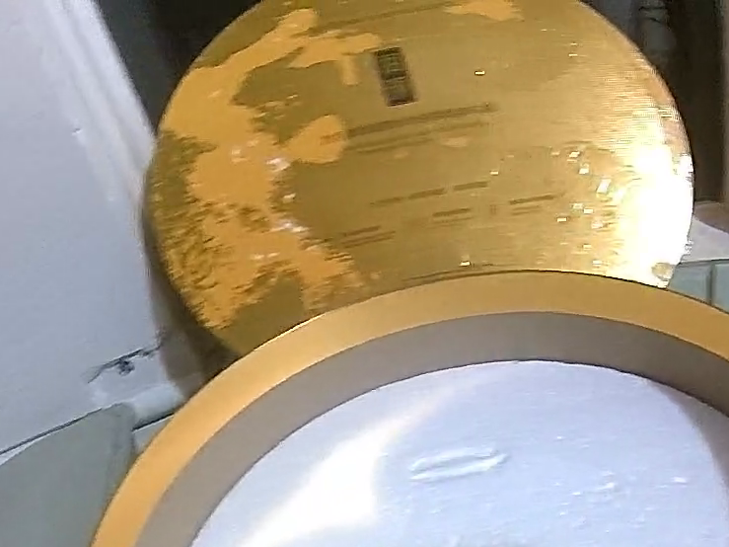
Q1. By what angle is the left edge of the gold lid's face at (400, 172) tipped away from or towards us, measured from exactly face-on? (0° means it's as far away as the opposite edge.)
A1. 4 deg away.

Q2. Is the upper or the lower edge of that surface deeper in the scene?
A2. Upper.

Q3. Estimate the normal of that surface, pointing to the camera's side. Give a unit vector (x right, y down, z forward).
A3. x=-0.12, y=-0.20, z=-0.97

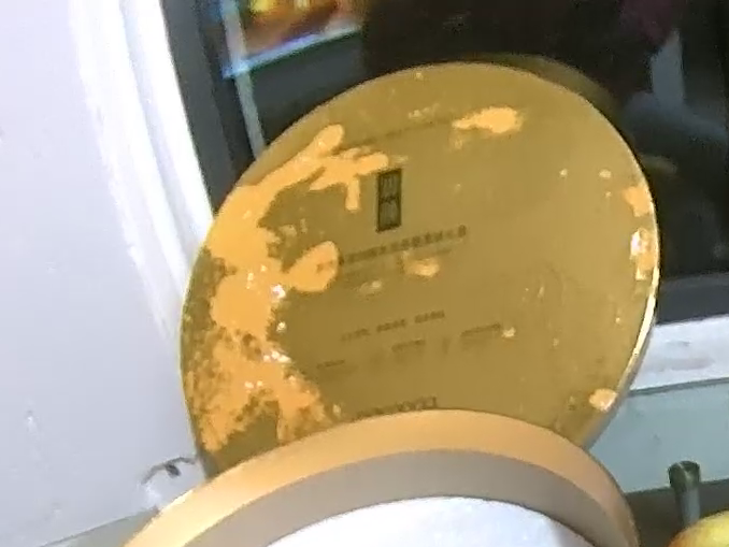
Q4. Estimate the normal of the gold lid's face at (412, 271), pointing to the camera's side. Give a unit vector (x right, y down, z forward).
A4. x=-0.41, y=-0.31, z=-0.86

